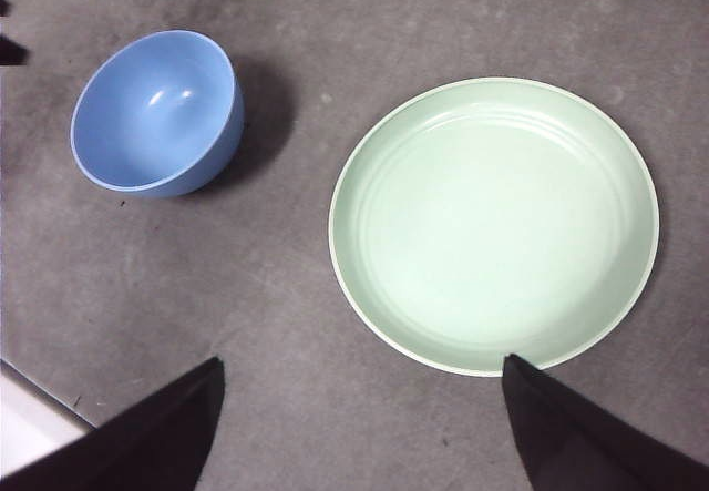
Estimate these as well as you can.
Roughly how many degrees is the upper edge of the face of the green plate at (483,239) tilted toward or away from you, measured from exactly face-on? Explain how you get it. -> Normal (right, down, forward): (-0.25, -0.31, -0.92)
Result: 19 degrees away from me
